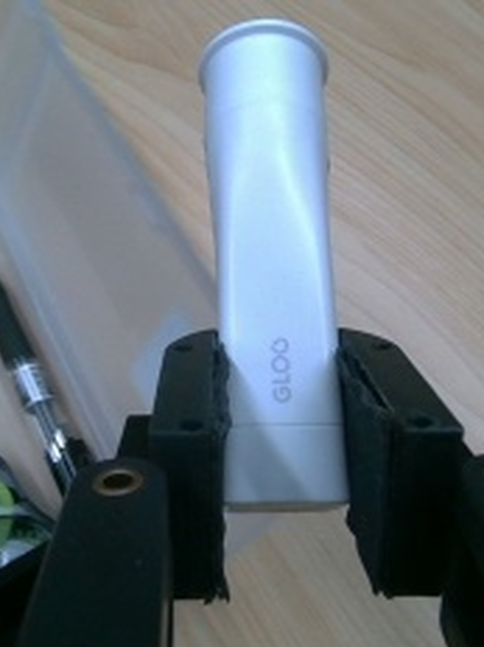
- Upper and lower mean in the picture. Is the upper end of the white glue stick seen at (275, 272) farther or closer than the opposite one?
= farther
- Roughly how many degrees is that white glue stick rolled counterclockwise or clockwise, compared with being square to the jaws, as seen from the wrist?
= 4° CCW
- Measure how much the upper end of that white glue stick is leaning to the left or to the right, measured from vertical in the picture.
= 4° left
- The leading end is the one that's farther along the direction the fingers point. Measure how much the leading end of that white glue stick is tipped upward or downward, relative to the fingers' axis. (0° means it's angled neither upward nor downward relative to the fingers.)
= 58° up
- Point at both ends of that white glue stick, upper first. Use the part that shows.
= (256, 20) and (293, 508)
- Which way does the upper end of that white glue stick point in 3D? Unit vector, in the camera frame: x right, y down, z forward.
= (-0.06, -0.96, 0.27)
